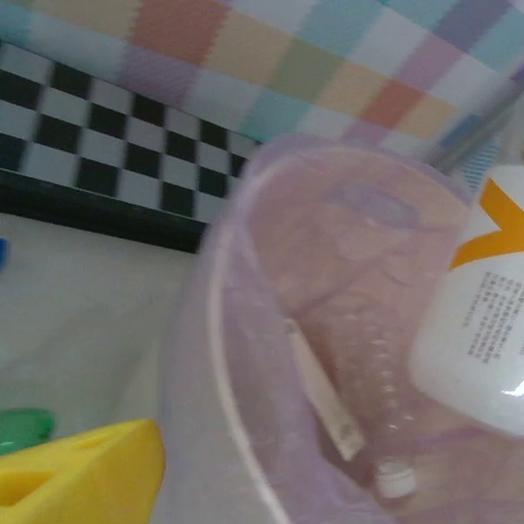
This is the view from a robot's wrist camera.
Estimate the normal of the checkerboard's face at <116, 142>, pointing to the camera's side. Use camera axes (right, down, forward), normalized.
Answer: [0.45, -0.48, -0.75]
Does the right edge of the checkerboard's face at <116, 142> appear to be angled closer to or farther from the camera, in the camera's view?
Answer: farther
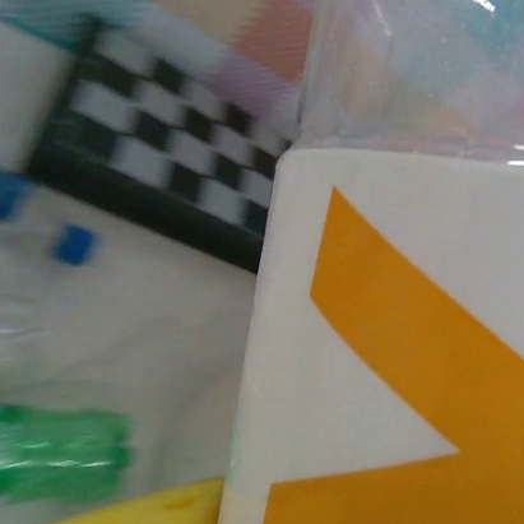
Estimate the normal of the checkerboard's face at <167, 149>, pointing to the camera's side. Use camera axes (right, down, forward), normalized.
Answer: [0.54, -0.42, -0.73]
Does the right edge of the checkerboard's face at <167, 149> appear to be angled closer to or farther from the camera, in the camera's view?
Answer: farther
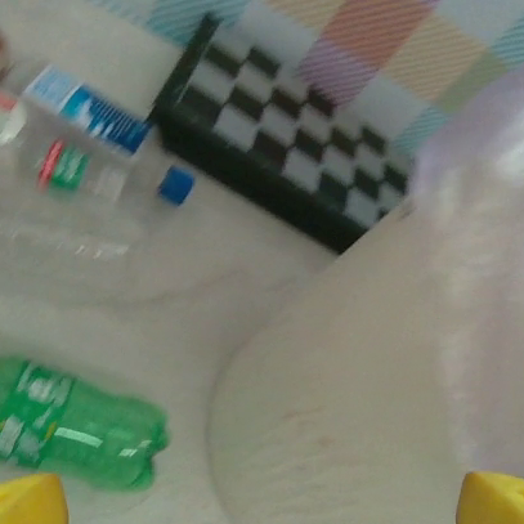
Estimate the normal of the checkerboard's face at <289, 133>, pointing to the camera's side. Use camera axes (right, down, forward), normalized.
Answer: [0.50, -0.47, -0.73]
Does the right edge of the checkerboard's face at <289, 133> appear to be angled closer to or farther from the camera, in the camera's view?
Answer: farther
